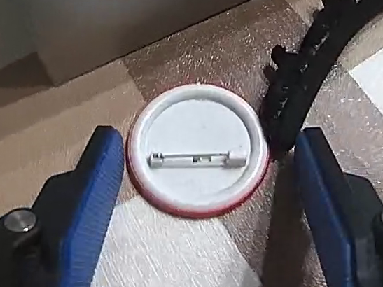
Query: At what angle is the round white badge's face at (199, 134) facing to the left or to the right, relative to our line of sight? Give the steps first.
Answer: Normal (right, down, forward): x=-0.02, y=-0.36, z=-0.93
Result: 1 degree to the left.
